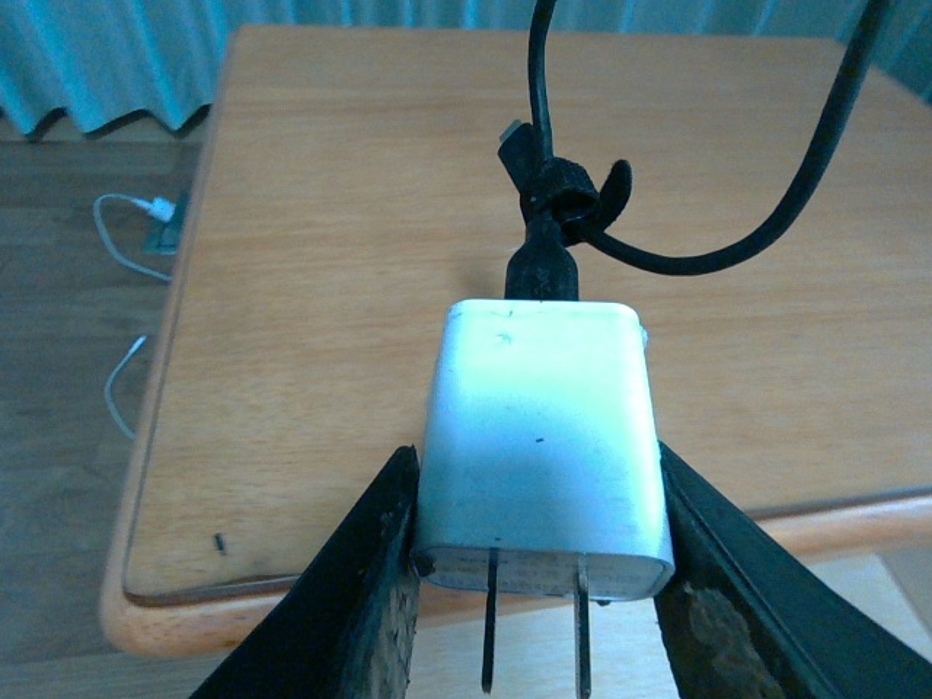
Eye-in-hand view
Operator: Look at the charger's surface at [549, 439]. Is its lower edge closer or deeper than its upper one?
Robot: closer
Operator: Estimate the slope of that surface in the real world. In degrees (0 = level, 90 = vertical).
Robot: 7°
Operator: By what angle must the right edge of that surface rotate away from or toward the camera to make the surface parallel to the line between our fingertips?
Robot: turn it 4° away from the camera
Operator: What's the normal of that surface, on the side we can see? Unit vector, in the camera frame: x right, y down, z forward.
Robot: [-0.04, -0.68, -0.73]
